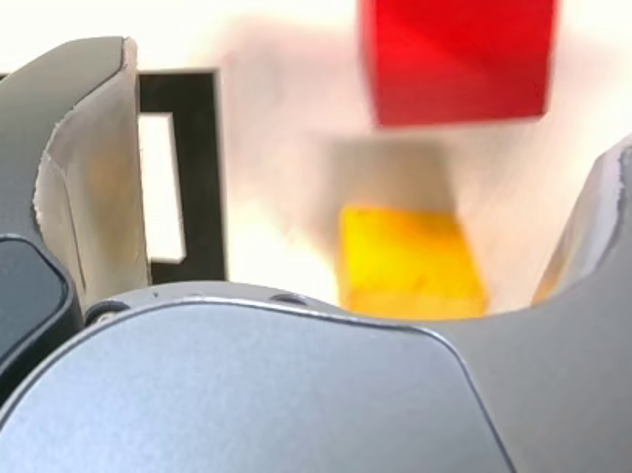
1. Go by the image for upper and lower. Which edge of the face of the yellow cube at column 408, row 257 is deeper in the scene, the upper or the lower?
Upper.
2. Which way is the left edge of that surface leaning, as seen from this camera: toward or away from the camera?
Toward.
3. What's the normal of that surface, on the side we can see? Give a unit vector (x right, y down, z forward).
(0.08, -0.75, -0.66)
